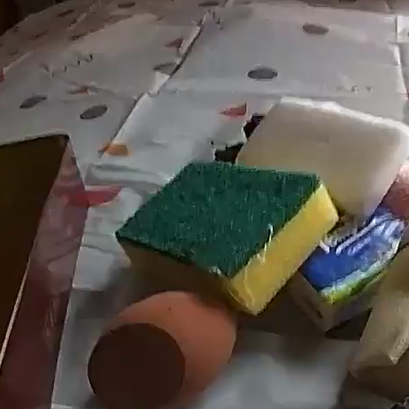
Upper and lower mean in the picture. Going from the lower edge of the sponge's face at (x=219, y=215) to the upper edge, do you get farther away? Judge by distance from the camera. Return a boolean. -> True
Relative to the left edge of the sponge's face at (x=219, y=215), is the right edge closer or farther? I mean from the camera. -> Closer
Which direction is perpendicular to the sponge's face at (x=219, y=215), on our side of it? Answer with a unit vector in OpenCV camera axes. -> x=-0.43, y=-0.76, z=-0.49
